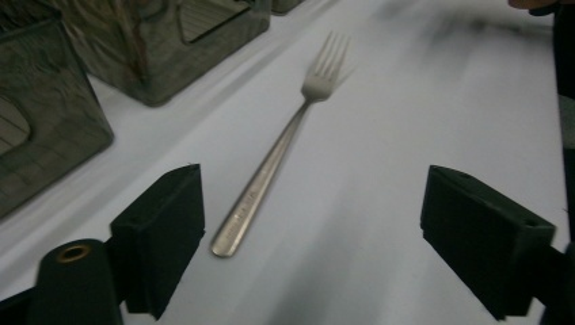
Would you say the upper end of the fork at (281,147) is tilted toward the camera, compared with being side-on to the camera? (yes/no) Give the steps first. Ends: upper (346,36); lower (217,255)
Axis, lower to upper (right, down, forward): (0.38, -0.70, 0.60)
Result: No
